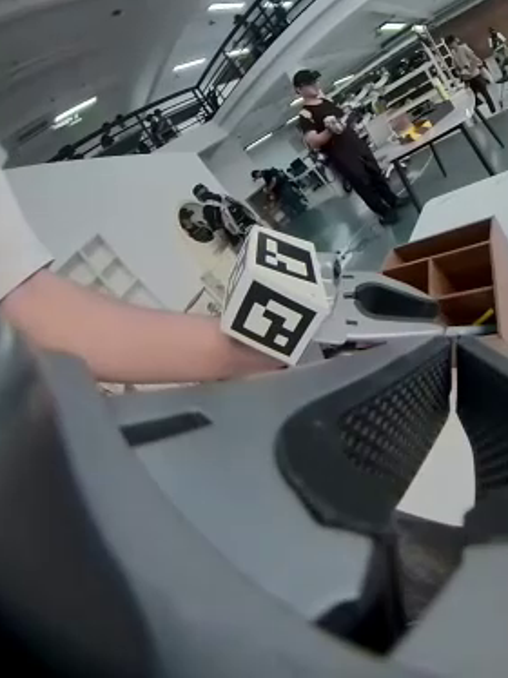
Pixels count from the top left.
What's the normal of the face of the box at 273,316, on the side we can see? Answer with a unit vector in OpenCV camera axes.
(-0.32, 0.59, -0.74)
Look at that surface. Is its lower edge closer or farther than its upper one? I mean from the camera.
farther
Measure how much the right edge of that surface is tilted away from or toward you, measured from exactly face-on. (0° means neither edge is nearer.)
19° toward
